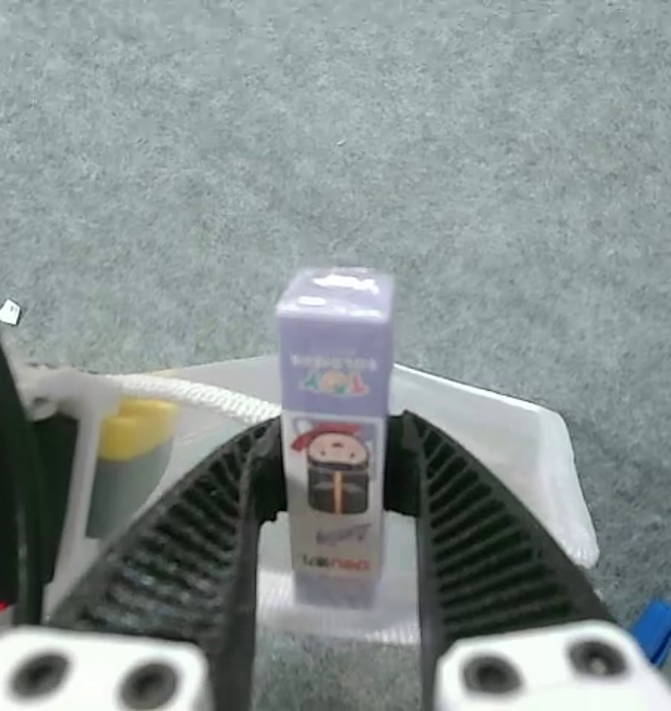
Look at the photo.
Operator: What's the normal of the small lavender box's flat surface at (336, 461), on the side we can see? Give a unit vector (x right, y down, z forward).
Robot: [-0.10, 0.51, -0.86]
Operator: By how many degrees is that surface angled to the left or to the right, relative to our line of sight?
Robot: 7 degrees left.
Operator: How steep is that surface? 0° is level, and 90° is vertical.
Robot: 48 degrees.
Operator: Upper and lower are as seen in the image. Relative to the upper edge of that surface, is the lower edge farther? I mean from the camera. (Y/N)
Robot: Y
